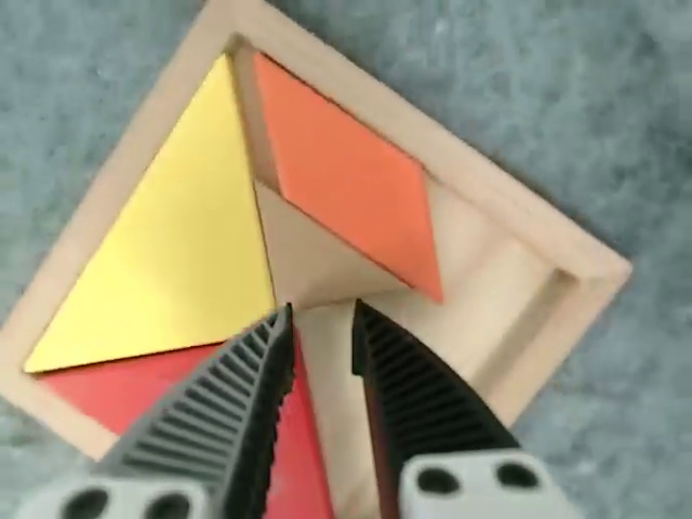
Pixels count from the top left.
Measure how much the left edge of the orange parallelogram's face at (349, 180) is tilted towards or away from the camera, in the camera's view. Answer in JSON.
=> {"direction": "none", "degrees": 0}
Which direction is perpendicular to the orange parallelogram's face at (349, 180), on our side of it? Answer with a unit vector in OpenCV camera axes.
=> [0.00, 0.17, -0.99]
